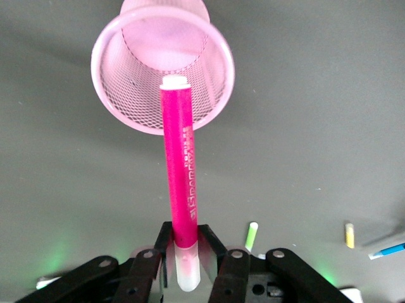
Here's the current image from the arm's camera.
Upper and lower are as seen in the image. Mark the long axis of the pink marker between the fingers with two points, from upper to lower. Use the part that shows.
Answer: (174, 74) and (191, 291)
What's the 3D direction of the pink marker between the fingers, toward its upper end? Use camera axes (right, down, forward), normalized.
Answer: [-0.03, -0.91, -0.42]
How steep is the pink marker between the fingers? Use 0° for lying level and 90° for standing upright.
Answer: 20 degrees
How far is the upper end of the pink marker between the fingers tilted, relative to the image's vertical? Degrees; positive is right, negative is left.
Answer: -4
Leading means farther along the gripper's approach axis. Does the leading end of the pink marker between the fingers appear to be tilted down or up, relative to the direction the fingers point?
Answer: down
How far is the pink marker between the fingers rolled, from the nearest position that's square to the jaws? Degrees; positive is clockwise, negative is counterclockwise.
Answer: 0
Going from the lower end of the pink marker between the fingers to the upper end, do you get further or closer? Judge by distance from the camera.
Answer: closer
